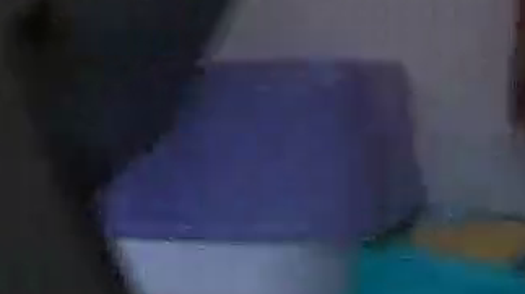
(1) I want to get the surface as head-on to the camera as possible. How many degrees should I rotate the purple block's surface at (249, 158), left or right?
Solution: turn it right by 17 degrees
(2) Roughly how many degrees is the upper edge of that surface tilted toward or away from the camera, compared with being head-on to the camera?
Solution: toward by 6 degrees
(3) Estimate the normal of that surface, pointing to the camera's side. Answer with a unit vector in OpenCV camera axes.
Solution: x=-0.27, y=0.08, z=-0.96
